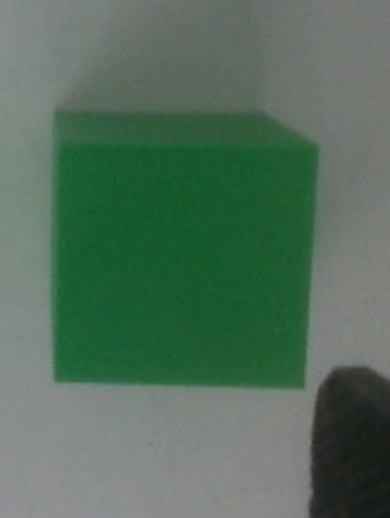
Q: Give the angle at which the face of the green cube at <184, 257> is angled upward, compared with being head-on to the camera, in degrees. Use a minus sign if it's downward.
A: -14
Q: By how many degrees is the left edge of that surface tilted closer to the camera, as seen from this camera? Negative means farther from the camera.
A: 8
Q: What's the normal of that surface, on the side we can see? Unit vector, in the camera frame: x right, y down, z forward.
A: x=0.14, y=0.24, z=-0.96
